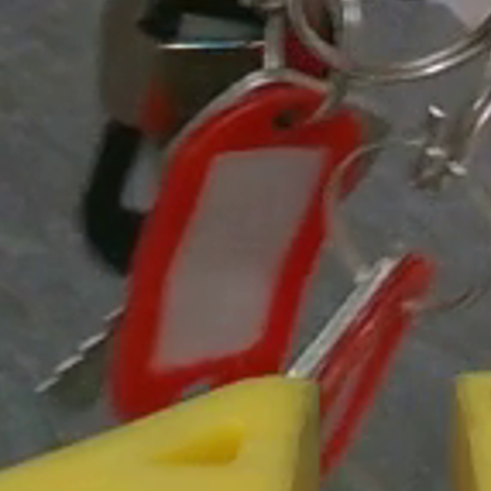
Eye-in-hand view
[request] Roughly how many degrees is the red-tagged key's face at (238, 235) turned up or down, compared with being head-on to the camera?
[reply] down by 39°
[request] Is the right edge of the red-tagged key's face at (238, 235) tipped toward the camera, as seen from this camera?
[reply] no
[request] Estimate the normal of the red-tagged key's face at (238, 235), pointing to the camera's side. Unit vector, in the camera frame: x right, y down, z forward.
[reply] x=0.35, y=0.59, z=-0.72
